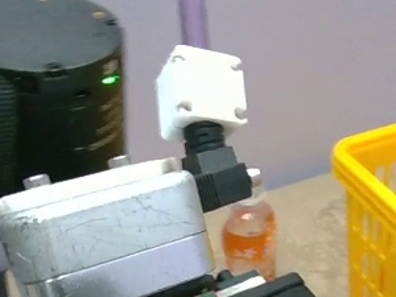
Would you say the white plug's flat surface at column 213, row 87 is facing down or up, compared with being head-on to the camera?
up

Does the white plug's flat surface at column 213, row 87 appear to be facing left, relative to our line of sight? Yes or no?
no

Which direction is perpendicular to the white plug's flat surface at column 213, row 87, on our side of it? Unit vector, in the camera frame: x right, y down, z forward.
x=0.32, y=-0.42, z=-0.85

